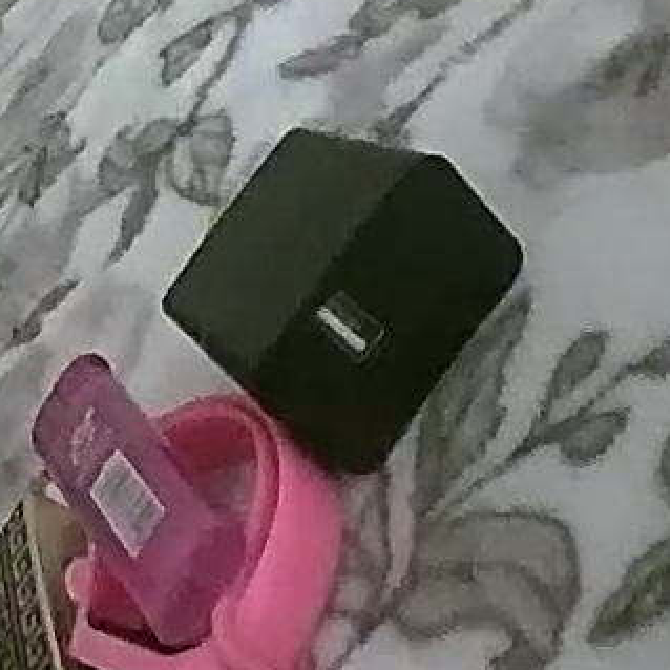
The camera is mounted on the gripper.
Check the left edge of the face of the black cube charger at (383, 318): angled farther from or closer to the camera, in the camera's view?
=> Closer
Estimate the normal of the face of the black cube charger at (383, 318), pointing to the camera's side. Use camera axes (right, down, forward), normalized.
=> [0.41, 0.27, -0.87]
